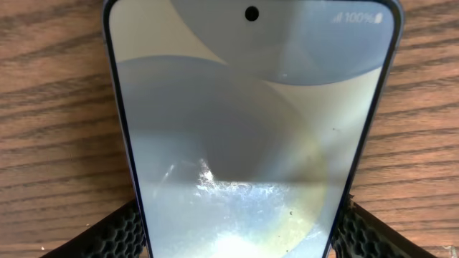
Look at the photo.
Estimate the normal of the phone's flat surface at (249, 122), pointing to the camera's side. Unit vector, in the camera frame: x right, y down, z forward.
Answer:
[-0.03, 0.45, -0.89]
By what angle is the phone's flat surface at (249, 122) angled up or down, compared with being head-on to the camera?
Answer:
down by 25°
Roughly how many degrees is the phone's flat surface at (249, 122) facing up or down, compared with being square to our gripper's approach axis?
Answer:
down by 1°
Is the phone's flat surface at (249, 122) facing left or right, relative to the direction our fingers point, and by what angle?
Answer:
left by 2°
